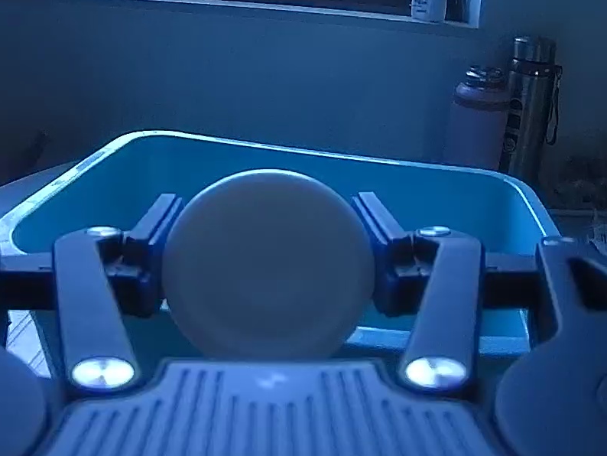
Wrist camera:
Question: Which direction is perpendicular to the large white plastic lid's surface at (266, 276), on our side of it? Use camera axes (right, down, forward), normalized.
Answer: x=0.02, y=0.10, z=-0.99

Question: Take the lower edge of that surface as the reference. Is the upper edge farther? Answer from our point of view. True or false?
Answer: False

